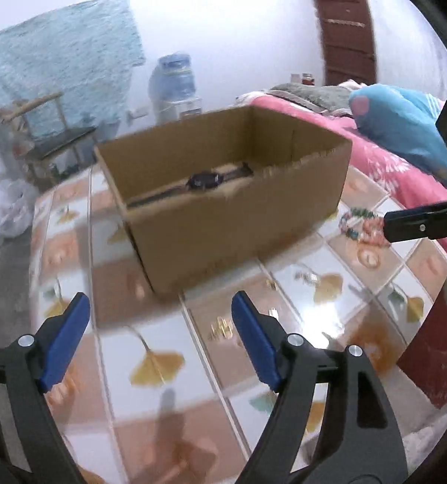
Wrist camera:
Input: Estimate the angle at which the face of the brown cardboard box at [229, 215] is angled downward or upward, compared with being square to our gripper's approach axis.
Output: 26 degrees down
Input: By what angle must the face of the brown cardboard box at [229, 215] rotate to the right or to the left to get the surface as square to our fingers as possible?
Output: turn it 22 degrees left
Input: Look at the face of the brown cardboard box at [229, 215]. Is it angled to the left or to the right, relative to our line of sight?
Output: right
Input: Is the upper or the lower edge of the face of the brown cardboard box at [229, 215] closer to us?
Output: upper
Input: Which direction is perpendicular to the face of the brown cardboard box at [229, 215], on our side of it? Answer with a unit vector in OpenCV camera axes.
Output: (0.52, 0.63, -0.58)
